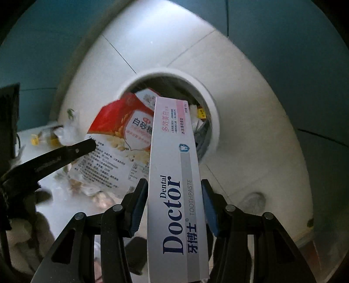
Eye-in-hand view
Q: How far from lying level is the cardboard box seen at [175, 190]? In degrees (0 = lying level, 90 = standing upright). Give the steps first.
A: Ends: upper [168, 96]; lower [183, 282]
Axis, lower to upper (right, down, forward): [-0.07, -0.73, 0.68]
Up: [-0.35, 0.21, -0.91]
Result: 49 degrees
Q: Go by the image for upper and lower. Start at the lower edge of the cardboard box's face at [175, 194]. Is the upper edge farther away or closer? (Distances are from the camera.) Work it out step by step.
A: Normal (right, down, forward): [0.14, -0.68, -0.72]
Result: farther away
